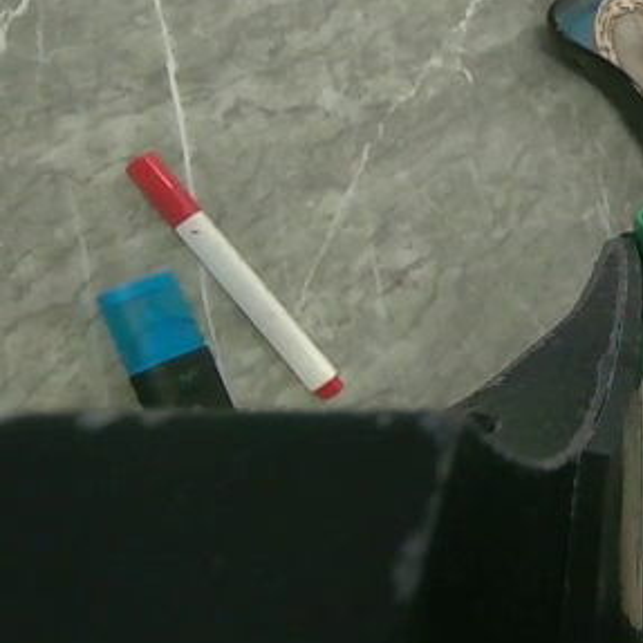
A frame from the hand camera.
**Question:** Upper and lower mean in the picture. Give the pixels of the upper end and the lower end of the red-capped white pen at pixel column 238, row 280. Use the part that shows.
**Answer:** column 136, row 158 and column 335, row 395

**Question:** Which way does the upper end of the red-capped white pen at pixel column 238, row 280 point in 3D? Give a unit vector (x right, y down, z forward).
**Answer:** x=-0.62, y=-0.78, z=-0.08

